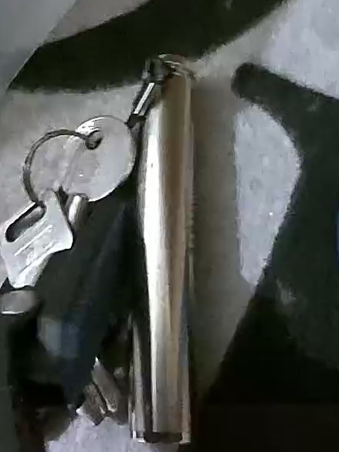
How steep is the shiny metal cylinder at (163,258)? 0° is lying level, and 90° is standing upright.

2 degrees.

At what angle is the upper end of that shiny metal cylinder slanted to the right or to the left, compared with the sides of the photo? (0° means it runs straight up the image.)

1 degree to the right.

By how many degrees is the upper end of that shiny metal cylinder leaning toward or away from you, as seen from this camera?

14 degrees away from me.

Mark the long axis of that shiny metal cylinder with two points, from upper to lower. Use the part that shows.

(169,71) and (163,442)

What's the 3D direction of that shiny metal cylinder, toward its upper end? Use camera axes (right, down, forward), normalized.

x=0.02, y=-0.96, z=0.27

